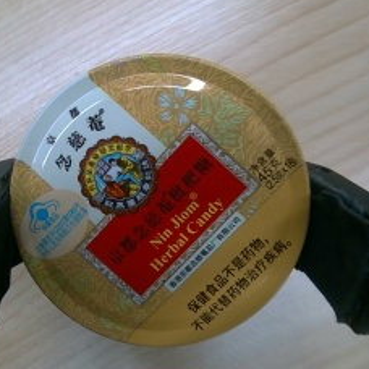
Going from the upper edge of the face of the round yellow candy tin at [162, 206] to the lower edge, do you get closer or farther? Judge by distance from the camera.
Farther
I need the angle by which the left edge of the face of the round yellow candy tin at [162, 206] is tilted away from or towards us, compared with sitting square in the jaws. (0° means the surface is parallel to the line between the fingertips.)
4 degrees away
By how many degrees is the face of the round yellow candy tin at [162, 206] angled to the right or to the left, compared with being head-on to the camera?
4 degrees right
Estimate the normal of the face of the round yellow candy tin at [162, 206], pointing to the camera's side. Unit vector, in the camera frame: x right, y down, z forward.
x=0.12, y=0.15, z=-0.98
